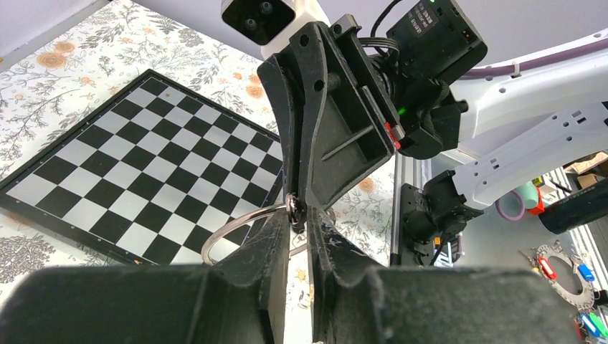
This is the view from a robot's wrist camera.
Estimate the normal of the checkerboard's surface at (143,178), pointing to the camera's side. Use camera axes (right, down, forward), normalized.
x=0.34, y=-0.55, z=-0.76
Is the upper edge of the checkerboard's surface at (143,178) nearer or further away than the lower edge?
further away
